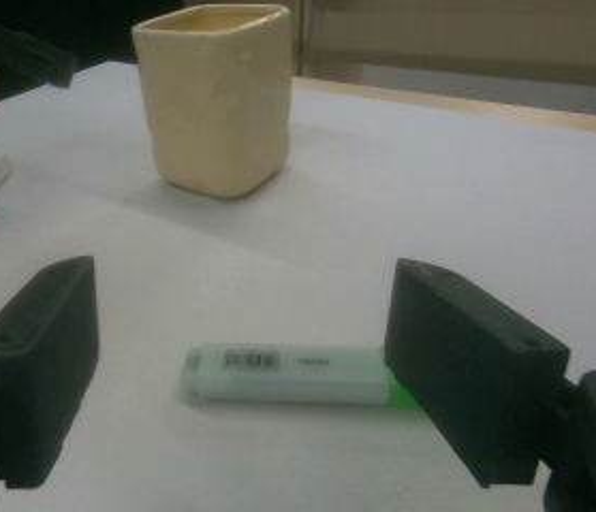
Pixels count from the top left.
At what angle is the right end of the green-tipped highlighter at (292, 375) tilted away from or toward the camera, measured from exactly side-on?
1° away

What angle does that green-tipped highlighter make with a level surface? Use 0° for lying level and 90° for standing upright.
2°

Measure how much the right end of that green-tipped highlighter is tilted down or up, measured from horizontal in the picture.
1° down

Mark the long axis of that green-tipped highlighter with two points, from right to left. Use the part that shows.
(411, 377) and (182, 373)

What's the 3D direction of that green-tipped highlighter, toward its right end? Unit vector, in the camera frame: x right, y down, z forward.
(1.00, -0.02, 0.04)

